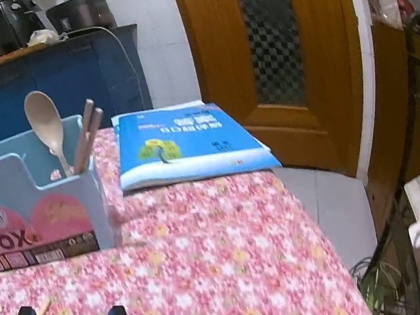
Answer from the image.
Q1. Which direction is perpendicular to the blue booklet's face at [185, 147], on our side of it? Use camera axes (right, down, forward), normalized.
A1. (-0.02, -0.91, -0.42)

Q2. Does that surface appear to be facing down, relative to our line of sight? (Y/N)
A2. N

